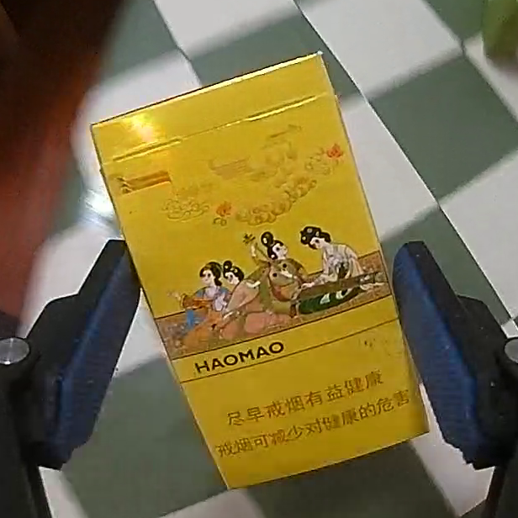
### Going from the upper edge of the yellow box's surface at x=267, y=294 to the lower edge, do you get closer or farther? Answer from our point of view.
Farther

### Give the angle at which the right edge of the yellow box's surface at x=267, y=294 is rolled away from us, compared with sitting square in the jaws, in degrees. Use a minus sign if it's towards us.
1

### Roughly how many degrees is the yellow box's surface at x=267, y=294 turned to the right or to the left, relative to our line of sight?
To the right by 2°

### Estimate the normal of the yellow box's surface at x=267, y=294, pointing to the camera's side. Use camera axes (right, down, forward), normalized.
x=0.01, y=0.19, z=-0.98

